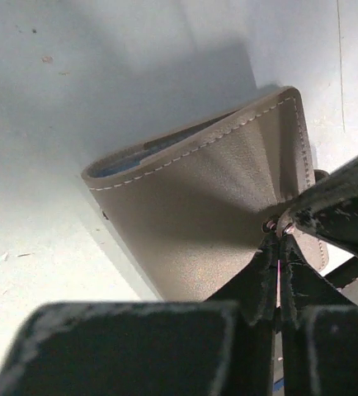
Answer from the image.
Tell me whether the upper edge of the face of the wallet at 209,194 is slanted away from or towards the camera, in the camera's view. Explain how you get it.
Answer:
Normal (right, down, forward): [0.31, 0.45, -0.84]
Result: towards the camera
